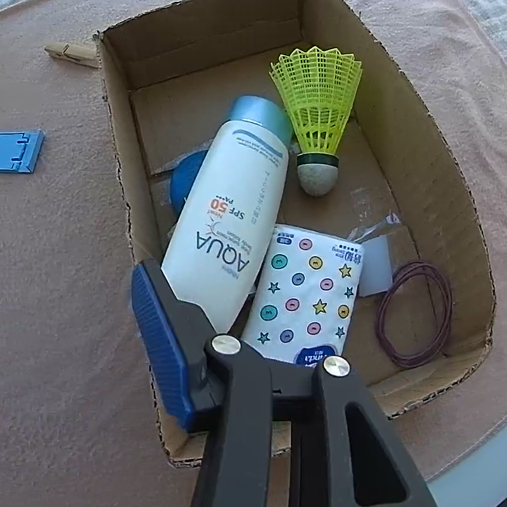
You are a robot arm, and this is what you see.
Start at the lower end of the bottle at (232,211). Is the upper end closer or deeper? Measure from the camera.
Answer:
Deeper
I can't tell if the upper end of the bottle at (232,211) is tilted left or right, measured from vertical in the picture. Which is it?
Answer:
Right
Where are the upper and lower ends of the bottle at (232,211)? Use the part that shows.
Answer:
(263,98) and (189,321)
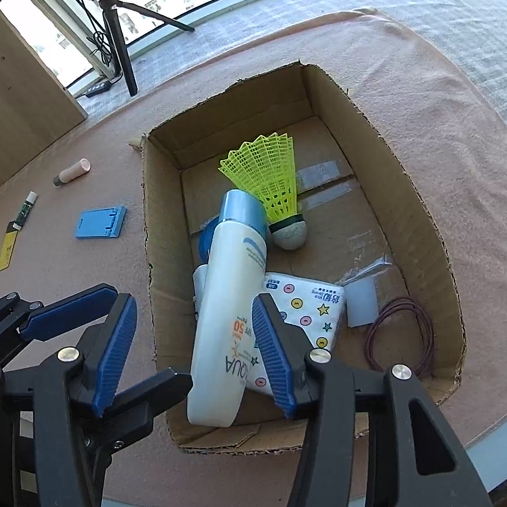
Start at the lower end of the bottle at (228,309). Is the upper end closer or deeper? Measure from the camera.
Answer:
Deeper
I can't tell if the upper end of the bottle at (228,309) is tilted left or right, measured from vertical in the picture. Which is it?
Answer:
Right
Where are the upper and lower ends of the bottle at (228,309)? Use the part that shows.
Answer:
(244,190) and (206,426)
